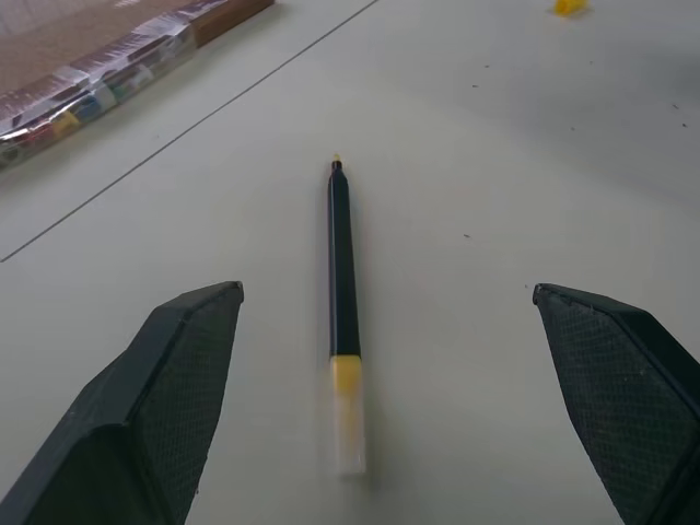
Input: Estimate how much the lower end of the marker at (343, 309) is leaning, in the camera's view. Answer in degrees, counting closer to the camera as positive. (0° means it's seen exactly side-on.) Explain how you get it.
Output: Ends: lower (351, 474); upper (336, 155)
Axis, upper to lower (right, down, forward): (0.05, 0.83, -0.56)
Result: 32
